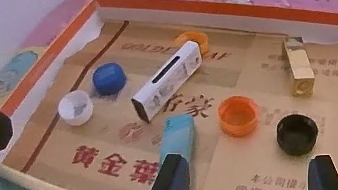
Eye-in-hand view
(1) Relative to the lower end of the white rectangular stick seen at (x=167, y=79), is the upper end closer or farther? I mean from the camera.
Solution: farther
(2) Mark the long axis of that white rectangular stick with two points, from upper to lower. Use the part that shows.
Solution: (x=199, y=44) and (x=136, y=115)
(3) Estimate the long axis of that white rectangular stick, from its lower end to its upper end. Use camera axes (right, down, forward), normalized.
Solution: x=0.59, y=-0.69, z=0.42
